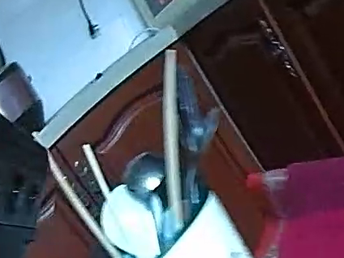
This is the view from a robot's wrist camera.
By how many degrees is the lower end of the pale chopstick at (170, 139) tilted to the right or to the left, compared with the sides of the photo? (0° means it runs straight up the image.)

2 degrees right

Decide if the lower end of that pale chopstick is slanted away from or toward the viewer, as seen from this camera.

away

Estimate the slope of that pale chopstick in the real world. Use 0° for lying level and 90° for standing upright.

57 degrees

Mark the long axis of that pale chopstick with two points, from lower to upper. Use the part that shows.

(178, 230) and (170, 48)

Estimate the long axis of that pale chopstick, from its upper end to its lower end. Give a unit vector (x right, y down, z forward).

(0.07, 0.98, 0.19)

